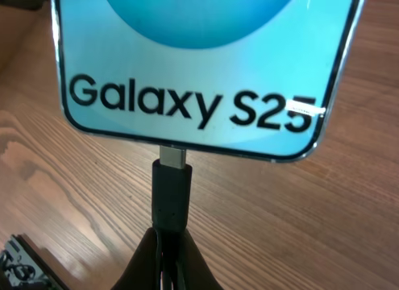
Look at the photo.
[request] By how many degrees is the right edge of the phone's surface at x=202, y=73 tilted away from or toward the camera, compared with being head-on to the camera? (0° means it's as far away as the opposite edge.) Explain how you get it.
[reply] Normal (right, down, forward): [-0.10, 0.29, -0.95]
Result: 5° toward the camera
